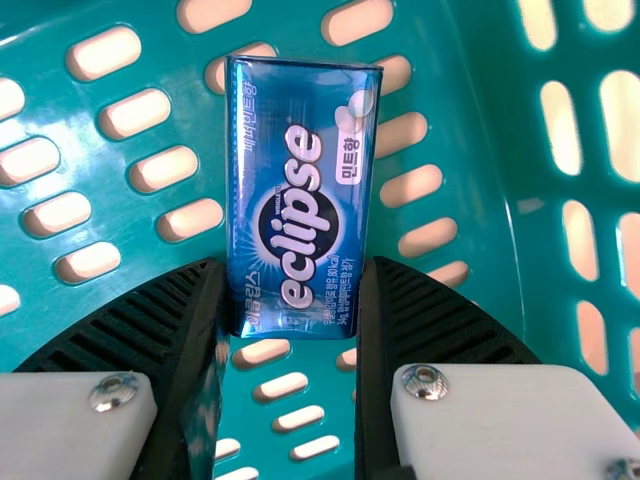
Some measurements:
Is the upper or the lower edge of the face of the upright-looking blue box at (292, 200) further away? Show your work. Normal (right, down, forward): (0.03, 0.34, -0.94)
Result: the lower edge
